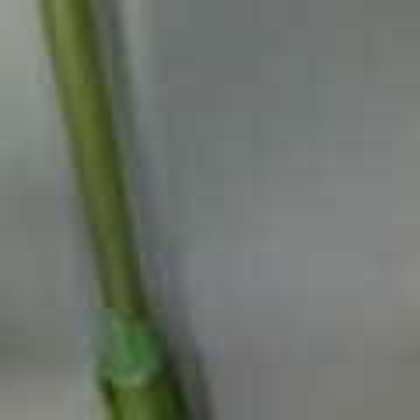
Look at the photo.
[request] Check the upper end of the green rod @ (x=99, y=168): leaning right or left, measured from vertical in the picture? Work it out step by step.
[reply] Ends: upper (x=62, y=0); lower (x=130, y=319)
Result: left
